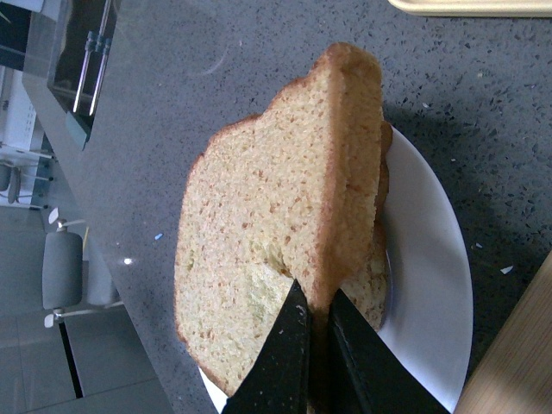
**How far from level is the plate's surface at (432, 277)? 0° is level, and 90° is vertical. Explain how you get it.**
Normal (right, down, forward): x=-0.73, y=-0.10, z=-0.67
Up: x=-0.73, y=-0.11, z=-0.68
Result: 1°

